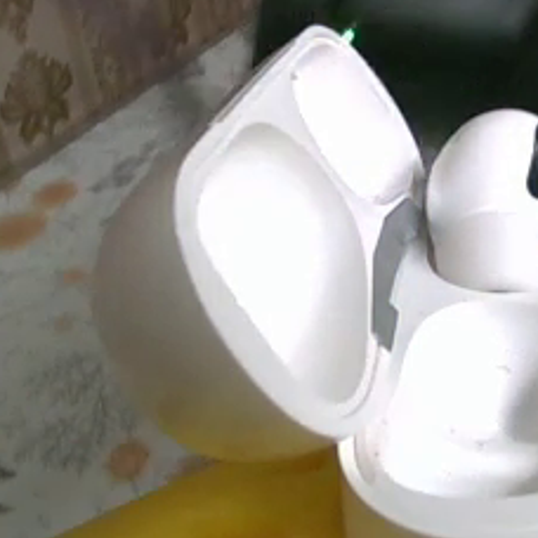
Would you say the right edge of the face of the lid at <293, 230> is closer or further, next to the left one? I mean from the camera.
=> Further
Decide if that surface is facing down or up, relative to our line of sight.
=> Up
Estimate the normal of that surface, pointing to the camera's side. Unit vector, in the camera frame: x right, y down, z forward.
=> [0.76, -0.44, -0.48]
